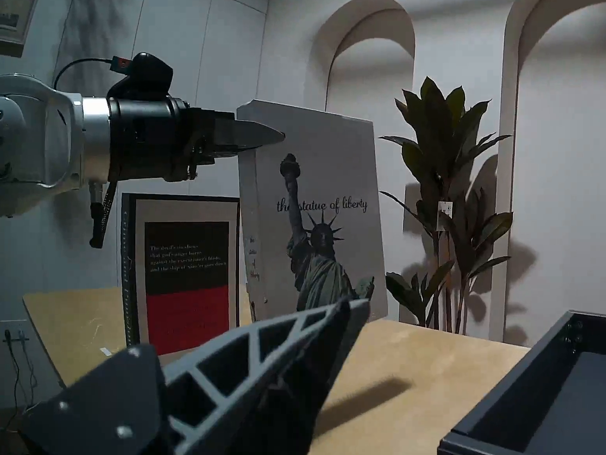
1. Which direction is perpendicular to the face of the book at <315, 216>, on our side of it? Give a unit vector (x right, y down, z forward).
[0.55, -0.02, -0.84]
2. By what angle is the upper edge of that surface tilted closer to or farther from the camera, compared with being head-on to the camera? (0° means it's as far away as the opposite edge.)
3° farther from the camera.
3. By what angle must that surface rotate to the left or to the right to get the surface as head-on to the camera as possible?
Turn it 35° to the left.
